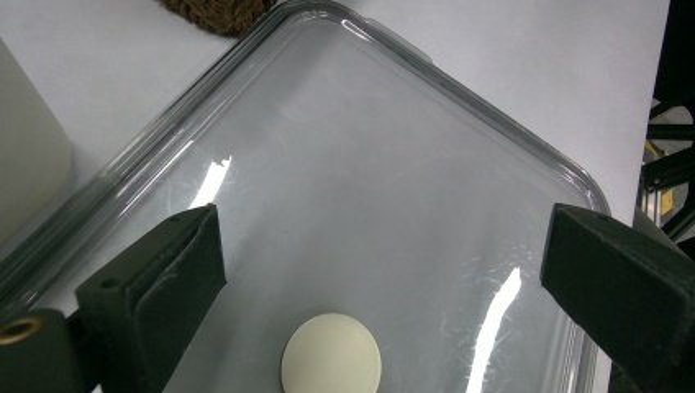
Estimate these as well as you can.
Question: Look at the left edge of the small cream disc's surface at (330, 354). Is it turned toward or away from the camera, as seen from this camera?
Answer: Toward the camera.

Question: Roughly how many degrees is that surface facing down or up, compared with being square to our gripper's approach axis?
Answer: Up by 39 degrees.

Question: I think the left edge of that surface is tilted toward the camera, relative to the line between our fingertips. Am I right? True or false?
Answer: True.

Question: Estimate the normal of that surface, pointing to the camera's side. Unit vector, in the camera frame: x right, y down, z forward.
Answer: (0.31, -0.34, -0.89)

